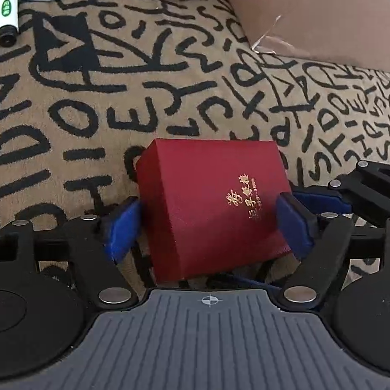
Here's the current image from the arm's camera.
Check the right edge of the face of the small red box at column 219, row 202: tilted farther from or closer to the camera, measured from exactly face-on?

farther

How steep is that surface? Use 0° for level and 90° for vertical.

4 degrees

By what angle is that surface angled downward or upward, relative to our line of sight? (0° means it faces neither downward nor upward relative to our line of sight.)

17 degrees up

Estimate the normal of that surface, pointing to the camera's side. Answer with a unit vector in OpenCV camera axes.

[0.44, -0.26, -0.86]

